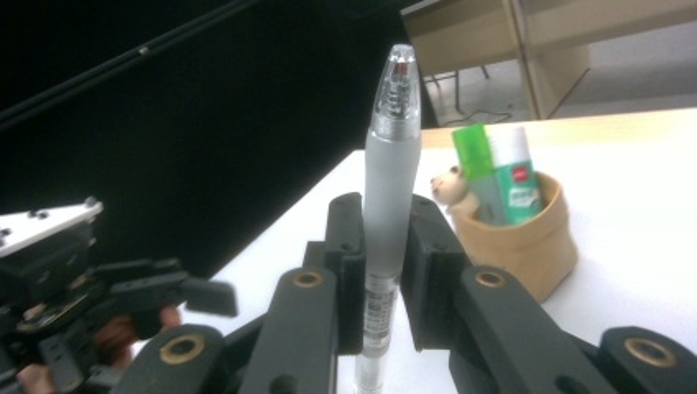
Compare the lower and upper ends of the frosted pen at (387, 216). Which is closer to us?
upper
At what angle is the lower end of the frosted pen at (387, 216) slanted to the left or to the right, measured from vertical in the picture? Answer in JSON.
{"direction": "left", "degrees": 5}
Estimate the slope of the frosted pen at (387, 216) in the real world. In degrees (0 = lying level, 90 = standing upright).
62°
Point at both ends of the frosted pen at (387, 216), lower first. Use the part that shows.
(372, 393) and (402, 45)
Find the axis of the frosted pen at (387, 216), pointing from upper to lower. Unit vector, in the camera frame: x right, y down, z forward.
[-0.02, 0.89, 0.46]
